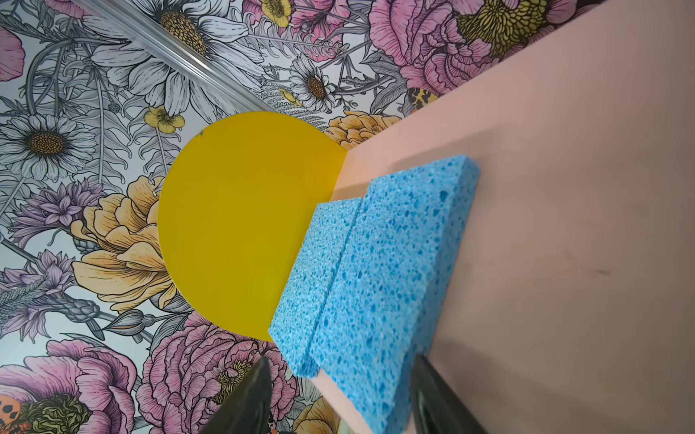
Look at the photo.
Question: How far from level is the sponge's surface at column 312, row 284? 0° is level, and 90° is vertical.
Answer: 0 degrees.

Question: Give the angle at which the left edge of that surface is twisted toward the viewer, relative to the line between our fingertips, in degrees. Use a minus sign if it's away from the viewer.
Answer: -52

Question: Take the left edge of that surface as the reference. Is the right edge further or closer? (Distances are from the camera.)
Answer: Closer.

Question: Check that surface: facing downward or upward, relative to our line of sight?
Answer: Up.

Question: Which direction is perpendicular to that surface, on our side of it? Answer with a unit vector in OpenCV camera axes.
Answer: [-0.78, -0.42, -0.47]

